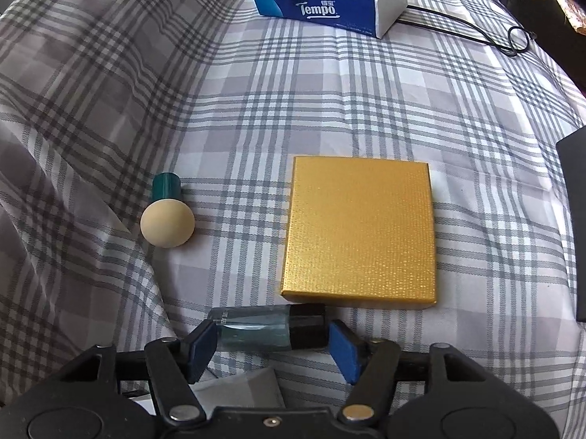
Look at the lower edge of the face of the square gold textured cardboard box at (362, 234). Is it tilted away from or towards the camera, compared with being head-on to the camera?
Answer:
Towards
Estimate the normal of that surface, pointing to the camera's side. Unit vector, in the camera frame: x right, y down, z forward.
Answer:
(-0.13, -0.37, -0.92)
